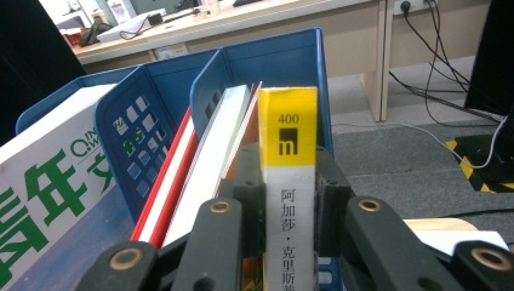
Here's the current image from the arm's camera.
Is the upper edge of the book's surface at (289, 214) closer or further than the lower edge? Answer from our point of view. Closer
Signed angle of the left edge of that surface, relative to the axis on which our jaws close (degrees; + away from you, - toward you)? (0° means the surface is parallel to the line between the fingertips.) 0
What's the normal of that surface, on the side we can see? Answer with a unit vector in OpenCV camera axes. (0.00, 0.18, -0.98)
